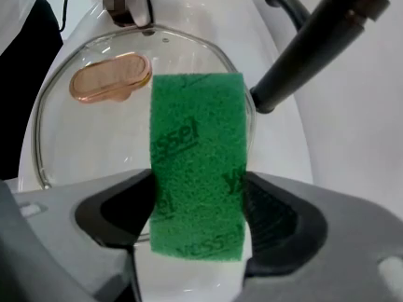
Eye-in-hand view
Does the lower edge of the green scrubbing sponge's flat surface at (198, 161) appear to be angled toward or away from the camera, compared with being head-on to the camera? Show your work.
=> Normal (right, down, forward): (0.00, 0.12, -0.99)
Result: away
